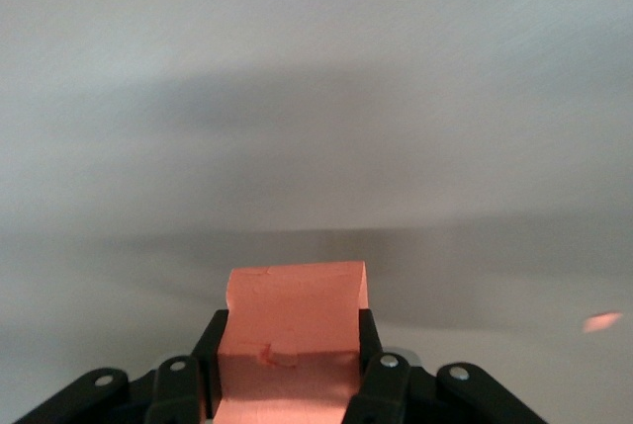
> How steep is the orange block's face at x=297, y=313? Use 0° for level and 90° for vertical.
76 degrees
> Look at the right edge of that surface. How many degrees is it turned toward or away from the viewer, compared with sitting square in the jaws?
toward the viewer by 3 degrees
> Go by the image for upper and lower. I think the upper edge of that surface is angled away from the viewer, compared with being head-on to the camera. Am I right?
yes
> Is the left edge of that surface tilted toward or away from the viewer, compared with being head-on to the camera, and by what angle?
away from the viewer by 7 degrees
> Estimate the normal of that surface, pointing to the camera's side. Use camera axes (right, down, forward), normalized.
x=-0.07, y=-0.81, z=-0.59
